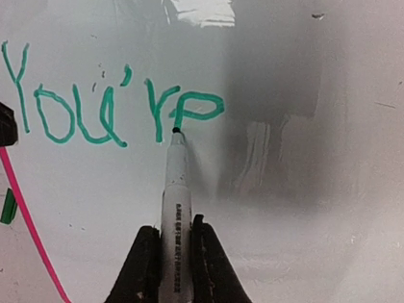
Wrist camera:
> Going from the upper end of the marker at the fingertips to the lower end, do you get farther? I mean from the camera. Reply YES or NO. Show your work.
Ends: lower (176, 302); upper (177, 127)
Axis, upper to lower (right, down, forward): [0.06, 0.58, -0.81]
Result: NO
